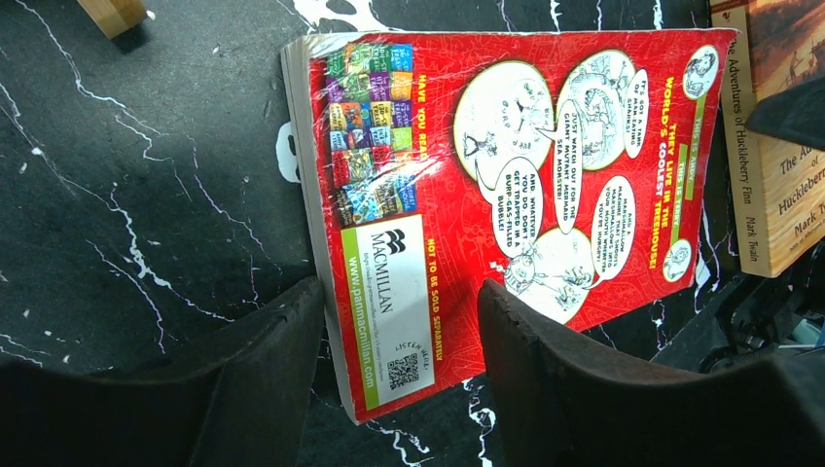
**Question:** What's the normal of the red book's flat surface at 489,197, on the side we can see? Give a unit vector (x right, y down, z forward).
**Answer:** x=0.46, y=0.22, z=-0.86

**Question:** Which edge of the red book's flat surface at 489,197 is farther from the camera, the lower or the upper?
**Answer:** the lower edge

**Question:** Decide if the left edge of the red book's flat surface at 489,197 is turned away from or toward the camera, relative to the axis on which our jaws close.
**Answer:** toward the camera

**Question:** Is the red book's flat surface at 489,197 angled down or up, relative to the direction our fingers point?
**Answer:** up

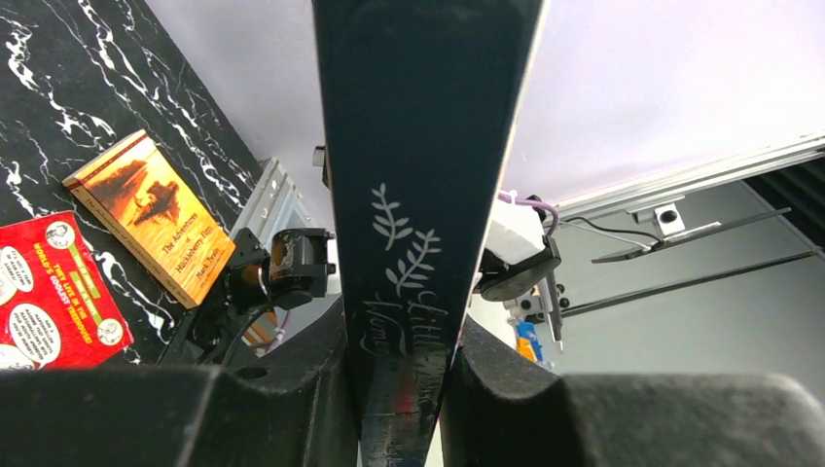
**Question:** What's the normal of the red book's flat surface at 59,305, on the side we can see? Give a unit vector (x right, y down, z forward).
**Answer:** x=0.94, y=-0.25, z=-0.23

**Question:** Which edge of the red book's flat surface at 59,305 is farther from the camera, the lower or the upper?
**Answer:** the upper edge

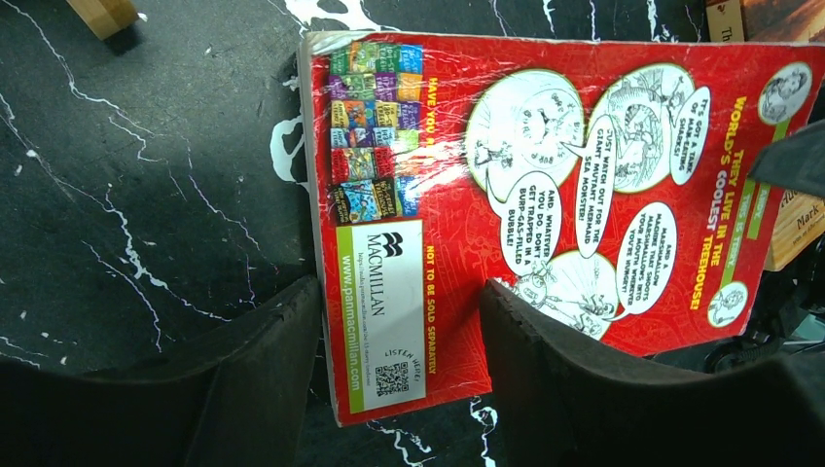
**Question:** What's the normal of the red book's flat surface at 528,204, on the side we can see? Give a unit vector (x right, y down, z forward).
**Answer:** x=0.29, y=0.28, z=-0.91

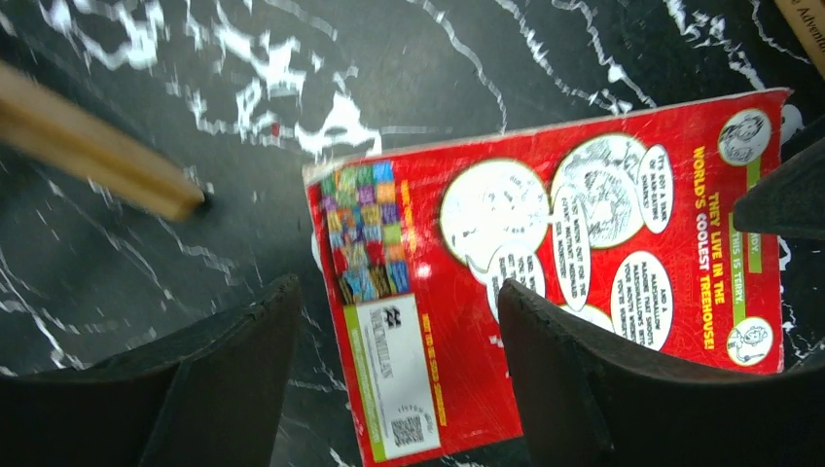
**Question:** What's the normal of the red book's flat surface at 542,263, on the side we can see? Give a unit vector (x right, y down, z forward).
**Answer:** x=0.15, y=0.14, z=-0.98

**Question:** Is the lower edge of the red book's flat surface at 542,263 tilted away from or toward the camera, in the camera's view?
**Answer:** away from the camera

